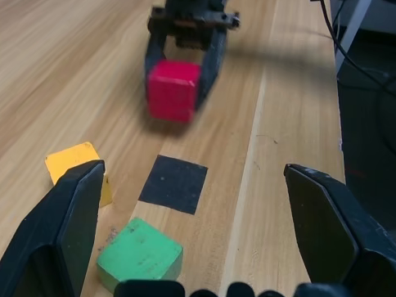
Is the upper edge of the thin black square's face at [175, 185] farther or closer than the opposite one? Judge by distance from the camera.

Farther

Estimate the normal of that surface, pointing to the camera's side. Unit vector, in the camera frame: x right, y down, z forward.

(0.08, -0.70, -0.71)

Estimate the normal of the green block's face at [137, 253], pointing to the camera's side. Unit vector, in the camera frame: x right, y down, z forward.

(0.06, -0.69, -0.72)

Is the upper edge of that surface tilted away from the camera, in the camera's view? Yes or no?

Yes

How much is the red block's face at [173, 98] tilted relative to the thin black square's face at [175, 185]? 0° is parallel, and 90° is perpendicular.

83 degrees

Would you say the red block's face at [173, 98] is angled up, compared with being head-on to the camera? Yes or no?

No

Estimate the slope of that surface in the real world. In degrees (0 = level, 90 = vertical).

84 degrees

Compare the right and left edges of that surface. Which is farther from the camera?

The left edge

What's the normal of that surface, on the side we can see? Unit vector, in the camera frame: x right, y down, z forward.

(-0.26, 0.59, -0.77)

